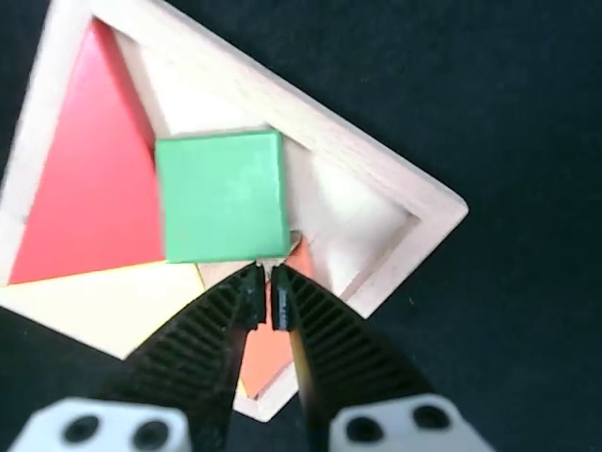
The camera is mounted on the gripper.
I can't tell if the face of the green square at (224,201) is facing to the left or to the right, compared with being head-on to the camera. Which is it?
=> left
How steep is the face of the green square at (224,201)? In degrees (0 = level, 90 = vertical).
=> 8°
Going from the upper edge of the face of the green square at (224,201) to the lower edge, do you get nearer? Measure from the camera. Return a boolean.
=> false
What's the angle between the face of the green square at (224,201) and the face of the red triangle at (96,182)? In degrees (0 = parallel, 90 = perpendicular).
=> 9°
